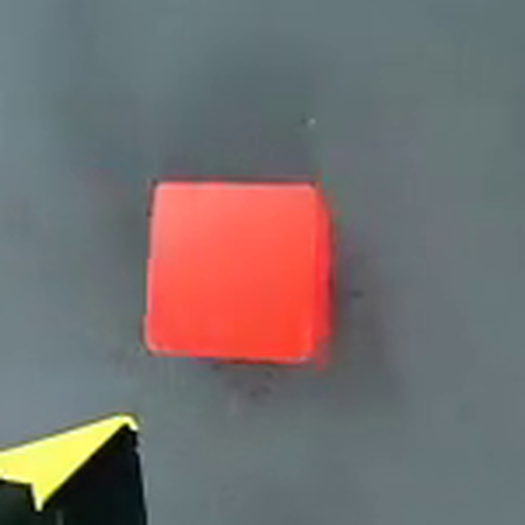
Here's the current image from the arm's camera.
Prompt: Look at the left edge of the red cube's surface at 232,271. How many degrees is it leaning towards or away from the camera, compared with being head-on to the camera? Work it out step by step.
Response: Normal (right, down, forward): (-0.14, -0.14, -0.98)
Result: 10 degrees away

